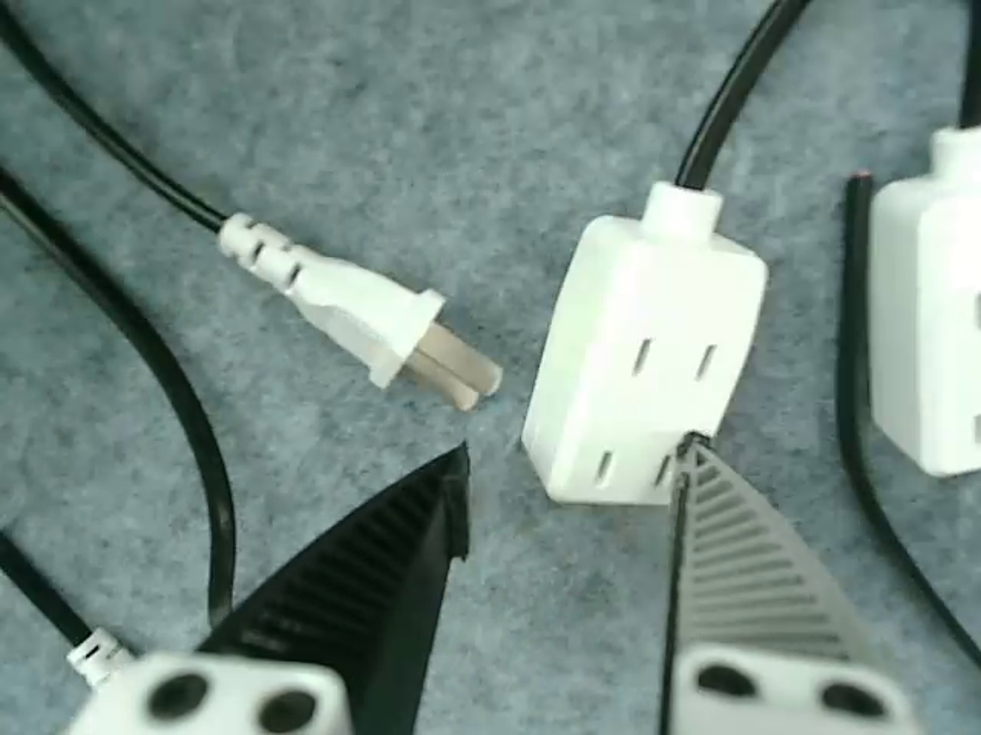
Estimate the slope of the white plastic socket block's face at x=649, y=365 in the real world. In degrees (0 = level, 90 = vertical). 9 degrees
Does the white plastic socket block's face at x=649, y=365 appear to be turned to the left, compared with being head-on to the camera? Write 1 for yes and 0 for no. 0
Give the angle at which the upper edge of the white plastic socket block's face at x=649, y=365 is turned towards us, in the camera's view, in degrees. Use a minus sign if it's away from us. 24
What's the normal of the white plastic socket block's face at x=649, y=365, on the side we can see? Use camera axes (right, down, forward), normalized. x=0.09, y=0.39, z=-0.92
